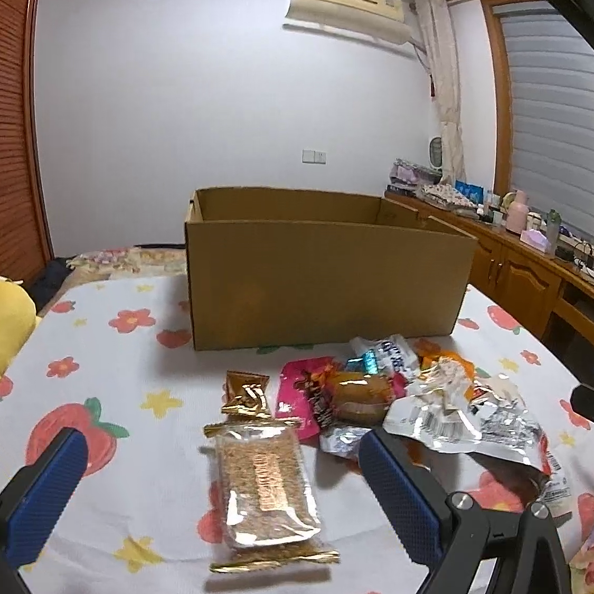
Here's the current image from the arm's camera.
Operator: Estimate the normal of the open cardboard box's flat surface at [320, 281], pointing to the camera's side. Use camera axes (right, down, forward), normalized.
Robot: x=0.26, y=0.47, z=-0.85
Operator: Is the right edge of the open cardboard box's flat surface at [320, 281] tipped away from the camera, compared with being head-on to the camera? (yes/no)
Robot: Yes
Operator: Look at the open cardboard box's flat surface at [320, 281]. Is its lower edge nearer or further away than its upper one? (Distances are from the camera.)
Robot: Further away
